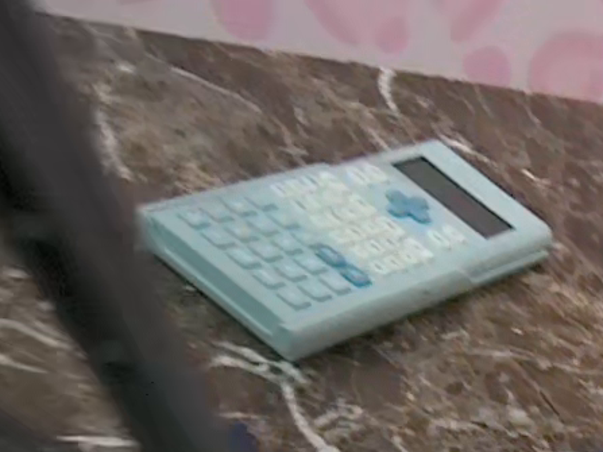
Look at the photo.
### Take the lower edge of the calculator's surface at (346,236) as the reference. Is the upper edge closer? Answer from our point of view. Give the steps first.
Normal (right, down, forward): [0.08, -0.86, -0.50]
Result: No

